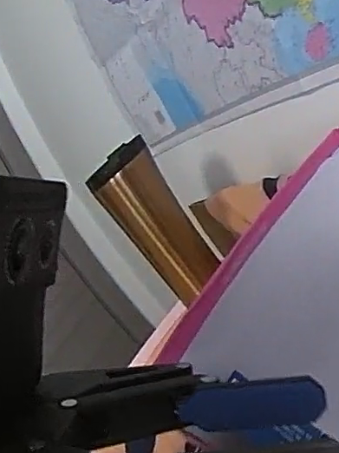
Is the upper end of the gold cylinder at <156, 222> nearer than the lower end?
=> Yes.
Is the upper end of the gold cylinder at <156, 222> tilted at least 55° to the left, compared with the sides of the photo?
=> No.
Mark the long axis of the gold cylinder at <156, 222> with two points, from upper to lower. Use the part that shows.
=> <113, 151> and <204, 290>
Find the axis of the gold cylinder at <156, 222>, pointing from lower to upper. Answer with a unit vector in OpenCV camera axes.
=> (-0.58, -0.77, -0.27)
